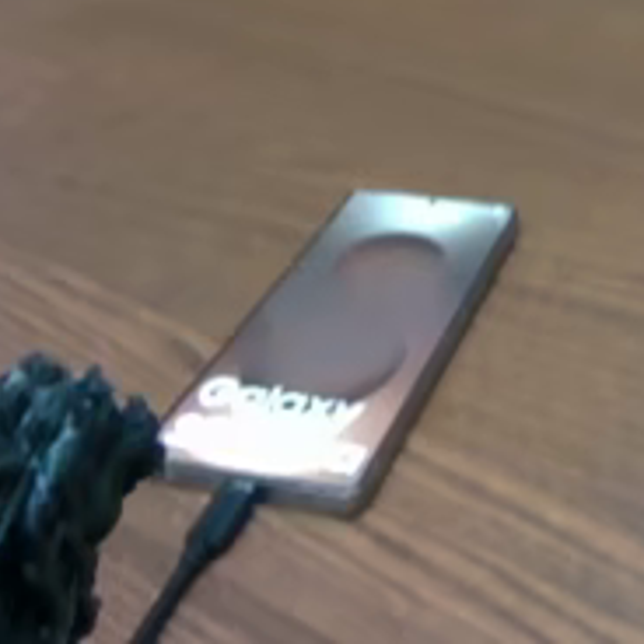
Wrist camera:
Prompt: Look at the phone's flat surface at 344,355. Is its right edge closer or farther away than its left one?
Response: Closer

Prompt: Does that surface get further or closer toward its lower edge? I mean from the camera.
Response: Closer

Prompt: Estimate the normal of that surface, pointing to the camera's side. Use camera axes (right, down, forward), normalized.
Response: (-0.15, -0.79, -0.59)

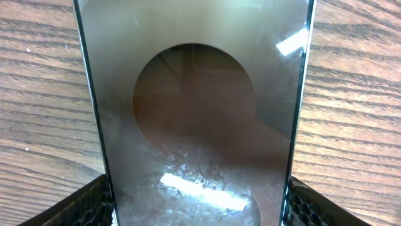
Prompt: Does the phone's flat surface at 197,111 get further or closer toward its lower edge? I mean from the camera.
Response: Further

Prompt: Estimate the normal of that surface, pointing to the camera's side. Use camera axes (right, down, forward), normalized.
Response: (-0.05, 0.32, -0.94)

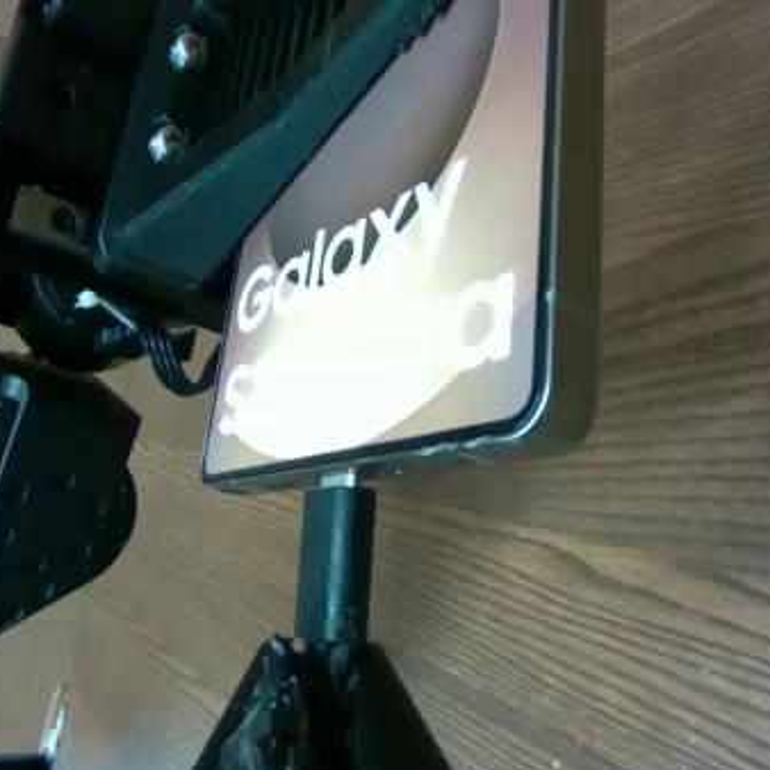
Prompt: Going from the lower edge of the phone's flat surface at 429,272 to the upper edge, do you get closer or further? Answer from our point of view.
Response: Further

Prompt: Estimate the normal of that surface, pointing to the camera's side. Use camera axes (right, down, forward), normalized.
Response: (-0.77, -0.27, -0.58)

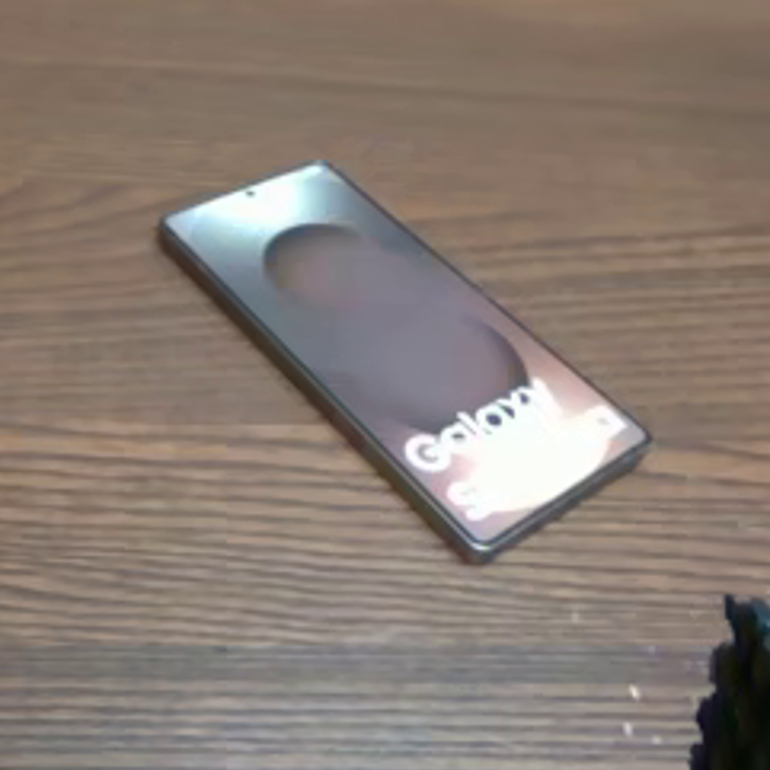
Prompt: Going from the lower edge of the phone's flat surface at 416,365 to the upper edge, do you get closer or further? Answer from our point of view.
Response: Further

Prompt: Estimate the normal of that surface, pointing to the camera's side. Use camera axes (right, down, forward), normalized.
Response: (0.19, -0.66, -0.72)

